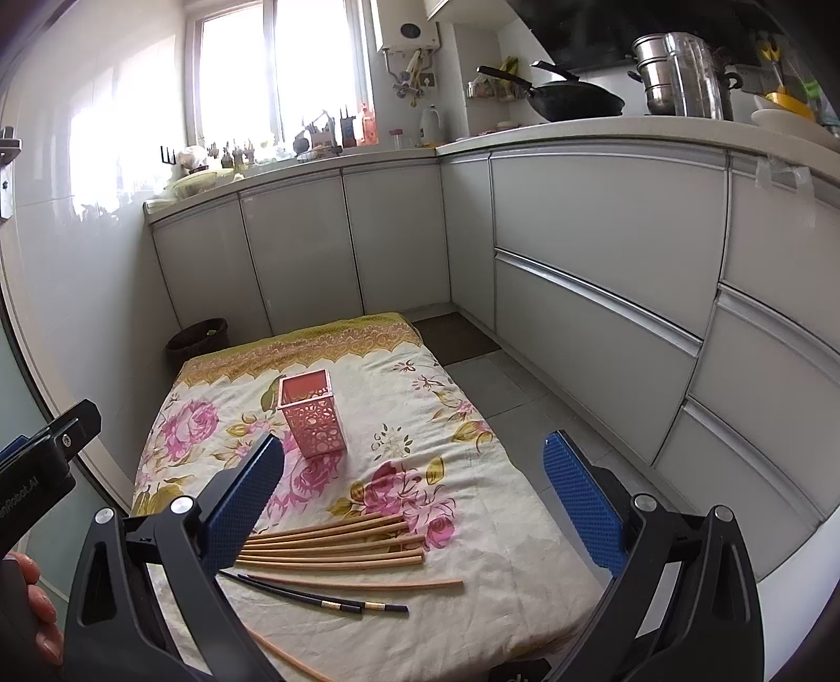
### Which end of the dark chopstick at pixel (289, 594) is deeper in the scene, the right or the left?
the left end

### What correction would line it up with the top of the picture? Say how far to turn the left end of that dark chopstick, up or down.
turn it 16° down

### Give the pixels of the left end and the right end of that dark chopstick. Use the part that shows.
(219, 570) and (362, 610)

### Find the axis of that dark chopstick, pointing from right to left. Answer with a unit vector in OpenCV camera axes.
(-0.99, 0.06, 0.14)

